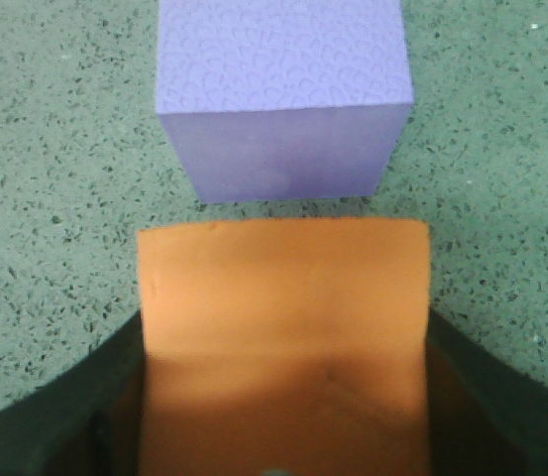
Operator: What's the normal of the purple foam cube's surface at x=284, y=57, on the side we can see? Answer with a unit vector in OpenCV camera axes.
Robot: [-0.06, -0.29, -0.96]
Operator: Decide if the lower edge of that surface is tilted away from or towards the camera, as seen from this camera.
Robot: towards the camera
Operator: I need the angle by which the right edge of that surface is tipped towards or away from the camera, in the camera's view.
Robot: towards the camera by 3°
